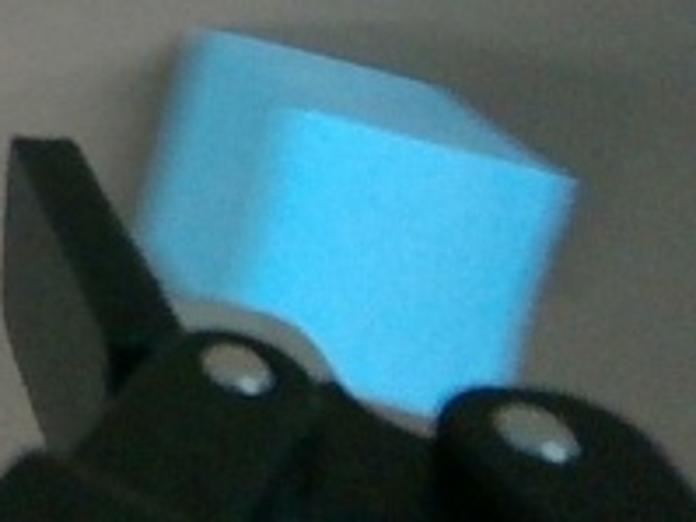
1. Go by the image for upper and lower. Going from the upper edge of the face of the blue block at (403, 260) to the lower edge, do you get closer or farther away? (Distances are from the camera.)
farther away
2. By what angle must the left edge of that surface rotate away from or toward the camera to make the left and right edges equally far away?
turn it away from the camera by 21 deg
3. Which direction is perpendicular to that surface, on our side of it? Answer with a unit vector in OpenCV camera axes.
[0.31, 0.33, -0.89]
